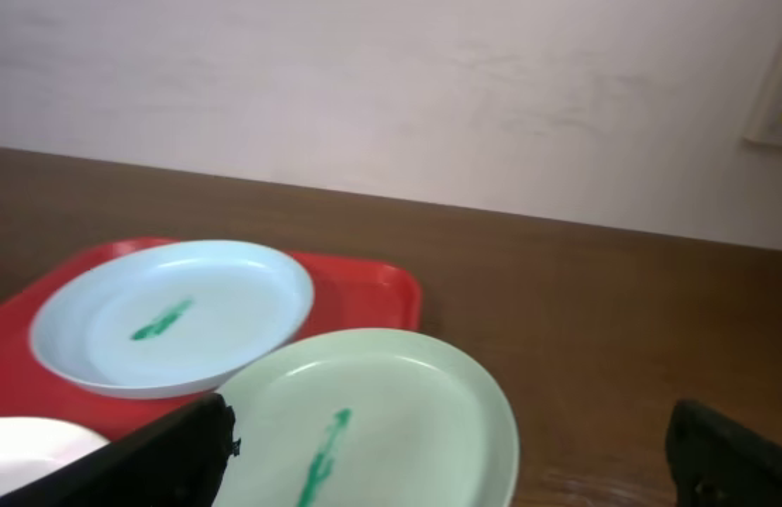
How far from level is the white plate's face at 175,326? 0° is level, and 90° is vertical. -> 2 degrees
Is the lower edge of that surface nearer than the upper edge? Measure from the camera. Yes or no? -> Yes
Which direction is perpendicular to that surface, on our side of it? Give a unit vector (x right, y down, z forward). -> [0.06, -0.85, -0.52]
